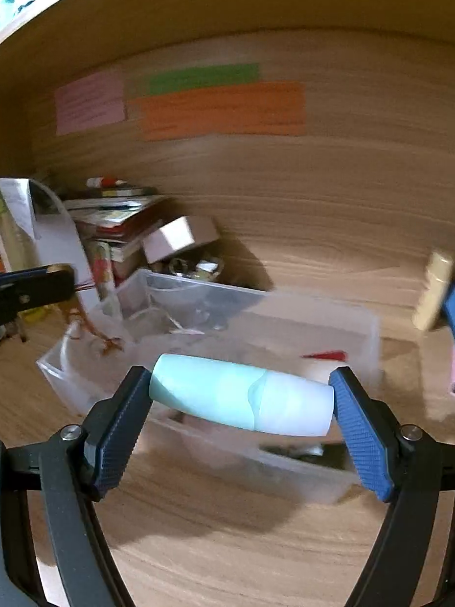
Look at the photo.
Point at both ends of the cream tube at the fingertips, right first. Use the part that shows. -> 332,414 and 152,373
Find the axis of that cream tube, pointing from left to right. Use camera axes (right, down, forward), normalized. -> x=0.96, y=0.19, z=-0.20
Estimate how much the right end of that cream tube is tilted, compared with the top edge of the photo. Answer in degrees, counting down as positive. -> 13
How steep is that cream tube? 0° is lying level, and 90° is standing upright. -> 6 degrees.
